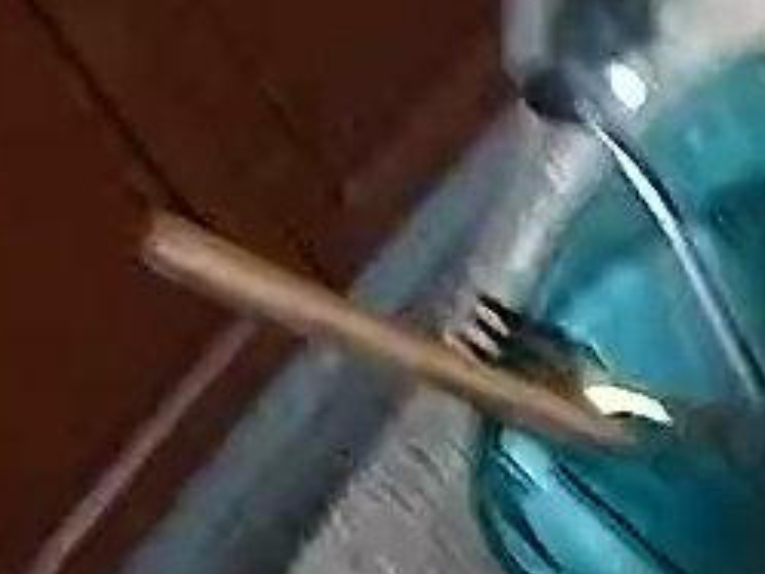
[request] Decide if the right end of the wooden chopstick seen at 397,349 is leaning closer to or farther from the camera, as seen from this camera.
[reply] farther from the camera
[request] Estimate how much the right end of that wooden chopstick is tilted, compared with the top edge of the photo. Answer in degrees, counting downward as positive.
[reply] 23
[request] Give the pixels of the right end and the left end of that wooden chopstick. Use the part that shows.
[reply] 656,454 and 143,234
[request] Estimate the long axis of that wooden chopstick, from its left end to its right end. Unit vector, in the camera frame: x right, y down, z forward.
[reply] (0.86, 0.36, 0.36)
